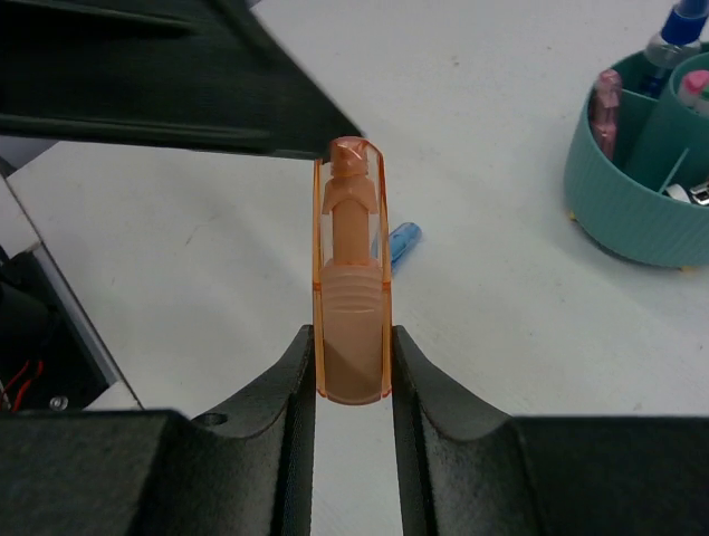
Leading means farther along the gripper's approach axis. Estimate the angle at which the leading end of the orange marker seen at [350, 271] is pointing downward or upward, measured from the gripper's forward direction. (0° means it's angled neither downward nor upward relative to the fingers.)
up by 53 degrees

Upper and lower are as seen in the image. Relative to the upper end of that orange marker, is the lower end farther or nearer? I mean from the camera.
farther

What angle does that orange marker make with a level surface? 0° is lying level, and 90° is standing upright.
40 degrees

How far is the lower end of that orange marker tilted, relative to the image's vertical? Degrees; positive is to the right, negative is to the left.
1

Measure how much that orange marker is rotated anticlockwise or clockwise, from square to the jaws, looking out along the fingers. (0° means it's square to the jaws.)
anticlockwise by 1 degree

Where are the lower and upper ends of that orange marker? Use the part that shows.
[353, 404] and [347, 137]

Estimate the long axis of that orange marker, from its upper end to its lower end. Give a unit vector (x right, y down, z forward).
(0.02, 0.98, 0.21)

